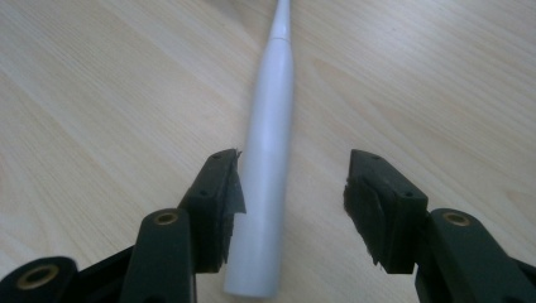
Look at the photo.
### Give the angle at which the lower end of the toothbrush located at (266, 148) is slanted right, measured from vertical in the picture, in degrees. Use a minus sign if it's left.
-6

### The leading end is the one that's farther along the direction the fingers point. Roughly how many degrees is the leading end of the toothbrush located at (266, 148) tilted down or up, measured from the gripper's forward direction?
51 degrees up.

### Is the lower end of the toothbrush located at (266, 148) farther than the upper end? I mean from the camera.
No.

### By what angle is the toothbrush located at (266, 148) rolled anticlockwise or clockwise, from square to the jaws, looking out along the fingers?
7 degrees clockwise.

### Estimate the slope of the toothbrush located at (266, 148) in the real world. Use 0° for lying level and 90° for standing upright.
0 degrees.

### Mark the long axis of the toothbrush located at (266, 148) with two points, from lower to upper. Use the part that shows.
(250, 296) and (283, 0)

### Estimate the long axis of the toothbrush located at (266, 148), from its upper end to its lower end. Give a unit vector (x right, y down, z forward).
[-0.10, 0.93, -0.35]

